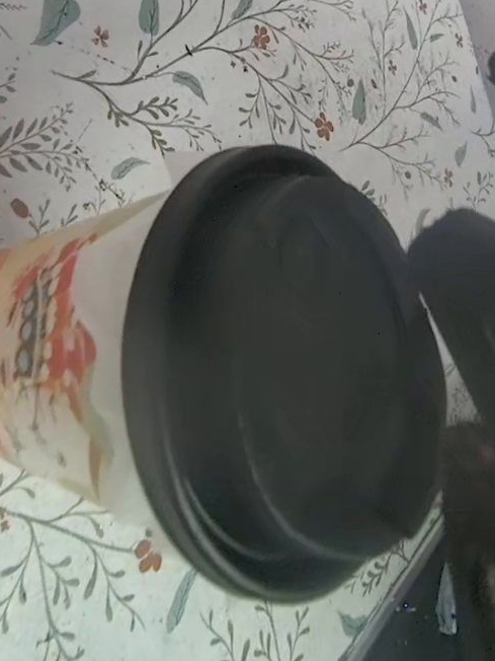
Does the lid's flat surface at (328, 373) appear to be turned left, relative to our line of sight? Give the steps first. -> Normal (right, down, forward): [0.58, -0.02, -0.82]
Result: No
